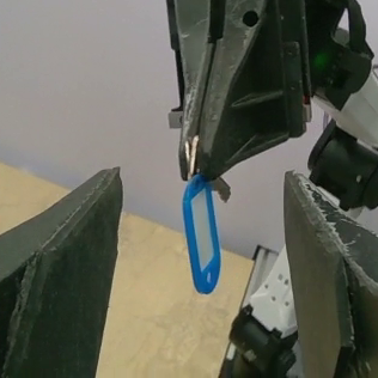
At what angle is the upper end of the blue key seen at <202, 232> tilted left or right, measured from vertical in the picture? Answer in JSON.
{"direction": "left", "degrees": 6}
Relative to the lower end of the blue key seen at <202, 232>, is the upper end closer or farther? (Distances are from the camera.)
Closer.
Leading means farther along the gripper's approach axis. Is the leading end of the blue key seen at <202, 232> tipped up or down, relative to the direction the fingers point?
Up.
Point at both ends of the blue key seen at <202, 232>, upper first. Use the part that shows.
<196, 175> and <208, 293>
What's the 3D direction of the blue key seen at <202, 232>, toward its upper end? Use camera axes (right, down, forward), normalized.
x=-0.11, y=-0.97, z=-0.23
